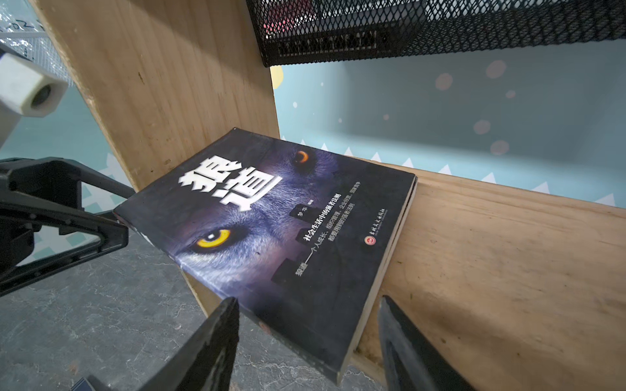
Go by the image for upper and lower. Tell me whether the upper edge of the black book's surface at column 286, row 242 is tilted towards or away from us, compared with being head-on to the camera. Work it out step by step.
Normal (right, down, forward): [-0.06, -0.74, -0.67]
Result: away
